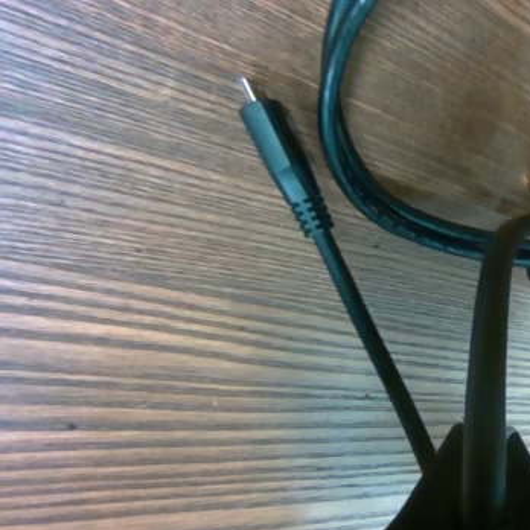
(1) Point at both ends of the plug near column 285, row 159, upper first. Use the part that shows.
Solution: column 244, row 76 and column 321, row 233
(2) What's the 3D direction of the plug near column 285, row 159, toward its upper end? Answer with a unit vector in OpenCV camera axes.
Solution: x=-0.44, y=-0.80, z=-0.41
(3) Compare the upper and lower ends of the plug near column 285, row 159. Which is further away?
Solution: The lower end.
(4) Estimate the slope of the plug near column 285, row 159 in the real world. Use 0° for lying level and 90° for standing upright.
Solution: 4 degrees.
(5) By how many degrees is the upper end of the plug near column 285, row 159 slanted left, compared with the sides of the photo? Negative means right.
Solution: 26
